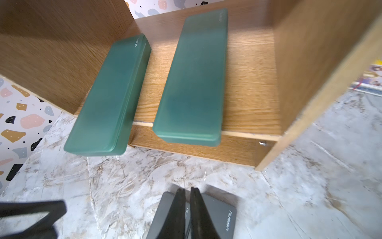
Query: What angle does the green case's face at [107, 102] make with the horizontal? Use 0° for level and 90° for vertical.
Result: 1°.
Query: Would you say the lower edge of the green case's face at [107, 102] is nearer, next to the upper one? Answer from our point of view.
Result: Yes.
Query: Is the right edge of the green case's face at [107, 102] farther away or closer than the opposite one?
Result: Closer.
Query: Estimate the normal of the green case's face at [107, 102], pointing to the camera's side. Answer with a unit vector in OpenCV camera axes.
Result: [-0.23, -0.46, -0.86]
